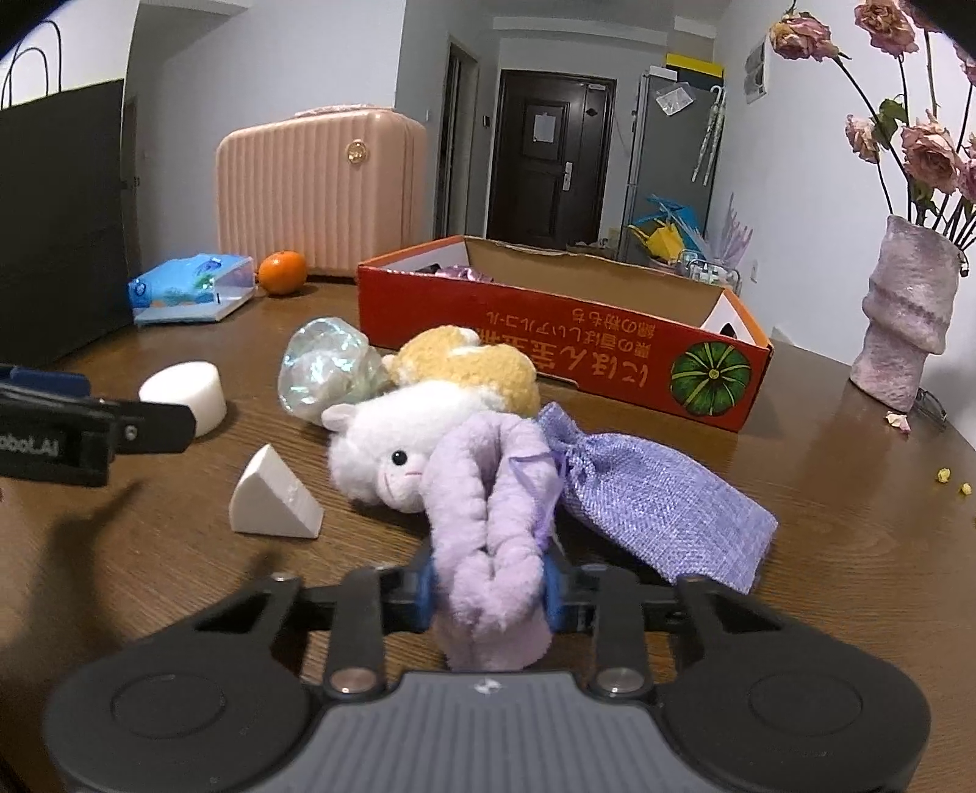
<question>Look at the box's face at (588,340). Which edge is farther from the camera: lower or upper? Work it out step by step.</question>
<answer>Normal (right, down, forward): x=-0.34, y=0.46, z=-0.82
Result: Lower</answer>
